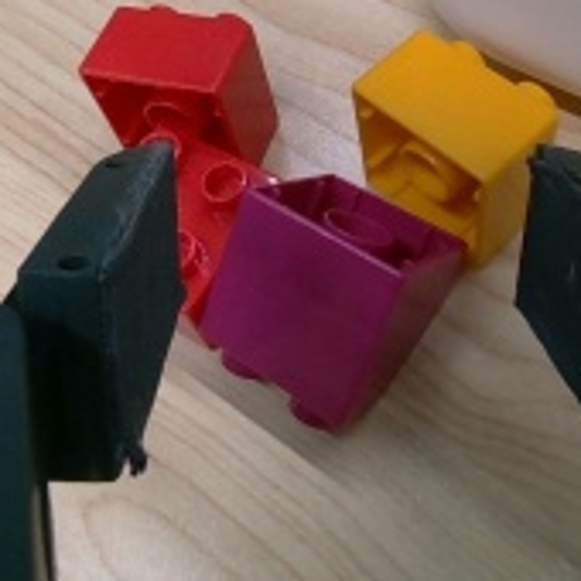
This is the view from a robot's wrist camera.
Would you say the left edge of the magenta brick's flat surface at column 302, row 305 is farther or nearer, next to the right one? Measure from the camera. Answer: Farther
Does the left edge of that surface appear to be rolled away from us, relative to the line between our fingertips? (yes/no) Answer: Yes
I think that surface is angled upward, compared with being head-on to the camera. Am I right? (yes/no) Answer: No
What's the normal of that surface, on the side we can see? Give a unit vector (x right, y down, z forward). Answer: [-0.49, 0.24, -0.84]
